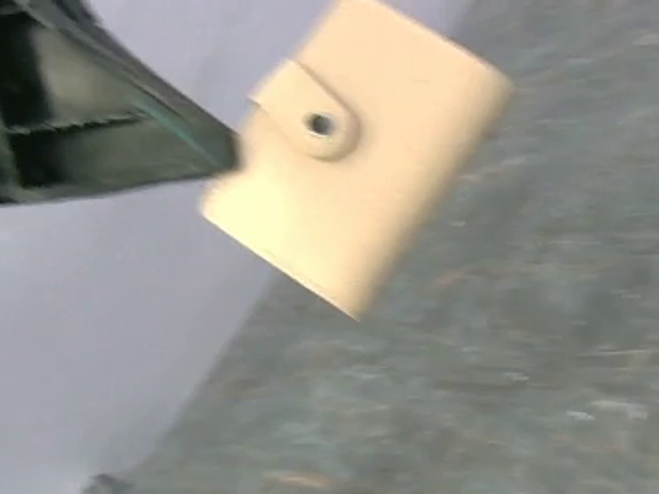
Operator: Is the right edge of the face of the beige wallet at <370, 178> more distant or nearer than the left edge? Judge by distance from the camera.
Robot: nearer
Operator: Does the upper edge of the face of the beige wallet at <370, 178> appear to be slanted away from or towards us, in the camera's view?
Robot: away
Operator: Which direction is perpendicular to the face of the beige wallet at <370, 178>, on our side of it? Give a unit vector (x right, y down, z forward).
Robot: x=-0.22, y=-0.27, z=-0.94
